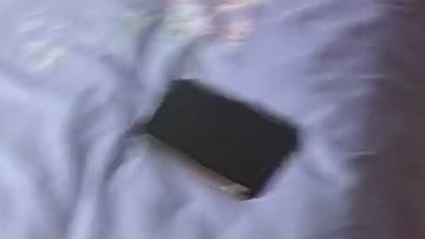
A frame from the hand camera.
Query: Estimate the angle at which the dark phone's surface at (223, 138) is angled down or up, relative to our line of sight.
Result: Up by 38°
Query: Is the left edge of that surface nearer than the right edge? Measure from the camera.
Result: No
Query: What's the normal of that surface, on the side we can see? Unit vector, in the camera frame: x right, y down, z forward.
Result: [-0.36, -0.60, -0.71]
